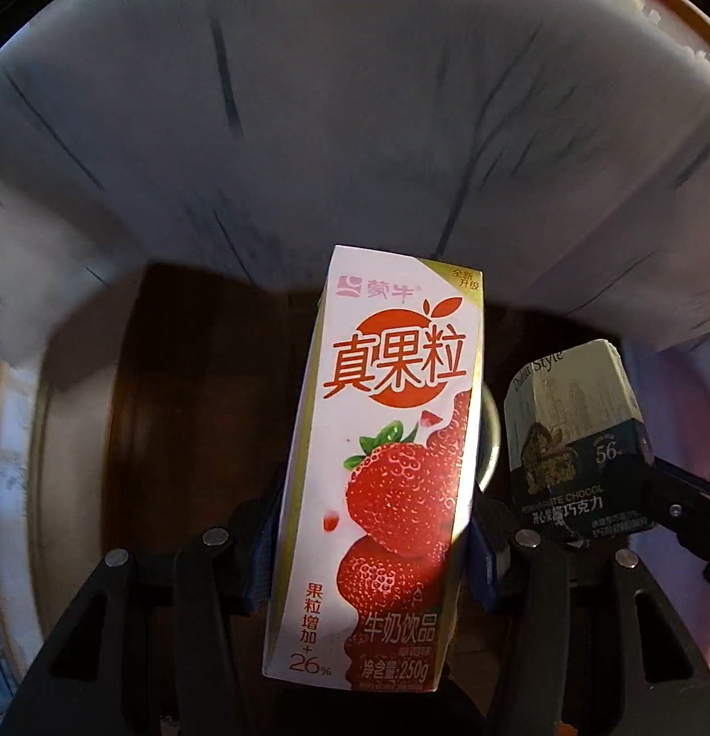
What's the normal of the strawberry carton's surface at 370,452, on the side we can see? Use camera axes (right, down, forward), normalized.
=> (0.05, -0.31, -0.95)
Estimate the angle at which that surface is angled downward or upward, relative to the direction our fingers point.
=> 31 degrees up
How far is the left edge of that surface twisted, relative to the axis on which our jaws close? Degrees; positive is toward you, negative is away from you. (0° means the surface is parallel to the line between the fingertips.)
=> 4
